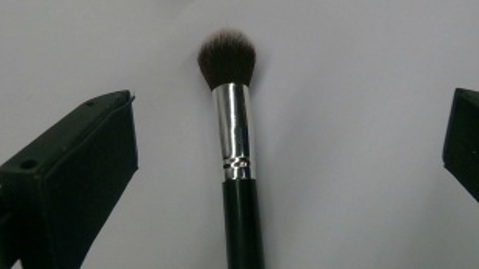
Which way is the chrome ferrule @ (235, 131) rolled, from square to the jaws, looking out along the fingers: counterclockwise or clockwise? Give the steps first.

Ends: upper (230, 83); lower (240, 180)
Axis, lower to upper (right, down, forward): x=-0.11, y=-0.96, z=0.25
Fingers: x=0.04, y=-0.44, z=0.90
Result: Counterclockwise

